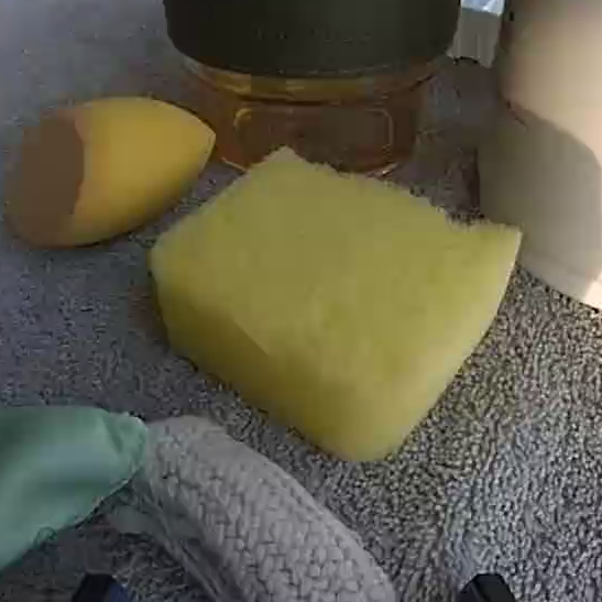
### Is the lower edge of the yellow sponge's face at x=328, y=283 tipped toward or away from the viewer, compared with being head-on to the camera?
toward

